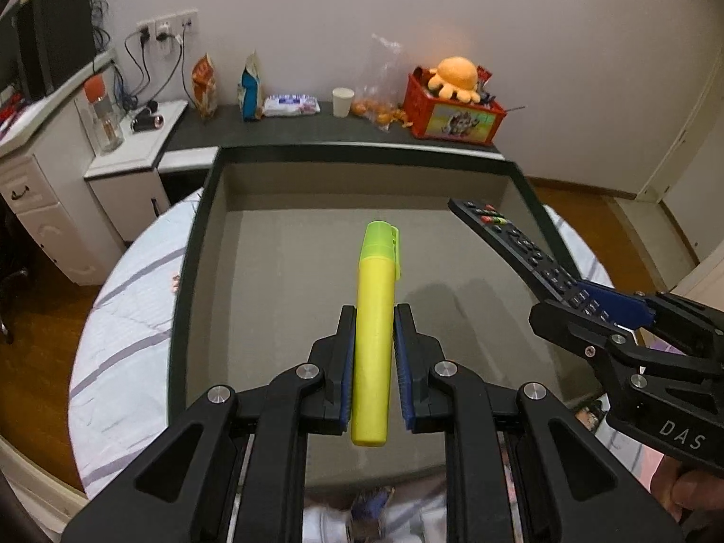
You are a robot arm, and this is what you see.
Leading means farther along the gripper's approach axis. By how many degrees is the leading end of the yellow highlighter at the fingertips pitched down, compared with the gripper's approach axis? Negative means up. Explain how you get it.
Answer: Ends: upper (381, 220); lower (366, 446)
Axis, lower to upper (right, down, forward): x=0.08, y=-0.87, z=0.48
Fingers: x=0.02, y=-0.37, z=0.93
Result: -40
